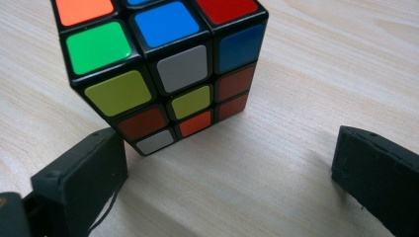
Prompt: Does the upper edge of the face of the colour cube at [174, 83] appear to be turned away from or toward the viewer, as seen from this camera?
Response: toward

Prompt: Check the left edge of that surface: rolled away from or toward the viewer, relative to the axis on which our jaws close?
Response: toward

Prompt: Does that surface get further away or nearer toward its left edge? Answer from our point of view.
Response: nearer

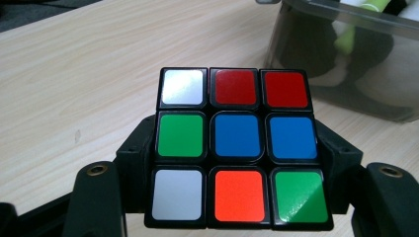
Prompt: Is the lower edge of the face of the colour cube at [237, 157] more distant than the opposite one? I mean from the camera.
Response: no

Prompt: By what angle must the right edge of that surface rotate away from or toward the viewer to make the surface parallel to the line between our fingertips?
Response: turn it away from the viewer by 1°

